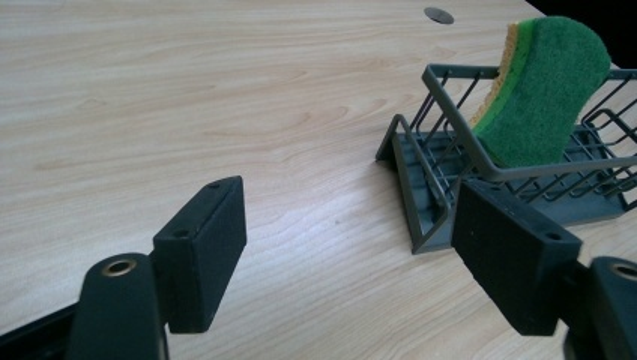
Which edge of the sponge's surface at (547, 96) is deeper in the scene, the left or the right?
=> right
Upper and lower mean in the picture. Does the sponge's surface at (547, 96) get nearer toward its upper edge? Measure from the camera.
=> yes
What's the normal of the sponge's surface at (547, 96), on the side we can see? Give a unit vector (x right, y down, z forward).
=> x=0.25, y=0.28, z=-0.93
